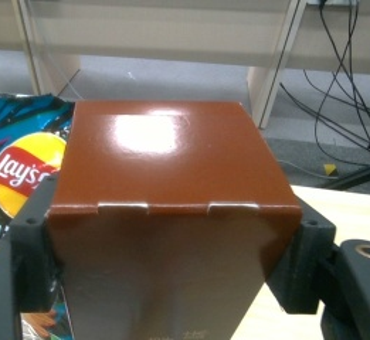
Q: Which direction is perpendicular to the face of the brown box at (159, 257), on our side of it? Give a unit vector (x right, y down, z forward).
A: (0.16, 0.63, -0.76)
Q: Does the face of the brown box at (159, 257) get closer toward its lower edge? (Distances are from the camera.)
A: no
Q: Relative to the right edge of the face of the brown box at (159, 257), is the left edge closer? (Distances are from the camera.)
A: yes
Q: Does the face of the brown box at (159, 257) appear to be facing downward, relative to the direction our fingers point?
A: yes
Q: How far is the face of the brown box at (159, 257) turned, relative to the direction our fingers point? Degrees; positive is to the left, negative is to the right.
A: -1
